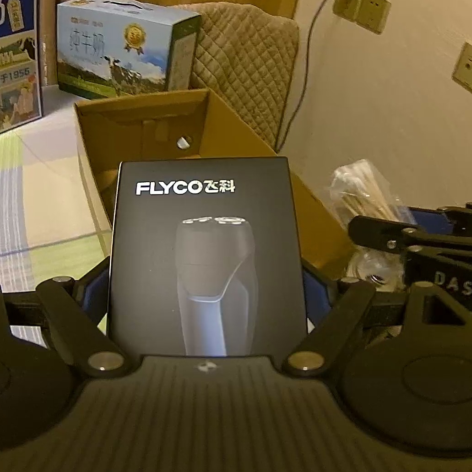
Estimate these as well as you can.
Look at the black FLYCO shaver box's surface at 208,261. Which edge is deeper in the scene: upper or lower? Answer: Upper
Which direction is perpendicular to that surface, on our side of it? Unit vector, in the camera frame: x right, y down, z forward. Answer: (0.06, -0.33, -0.94)
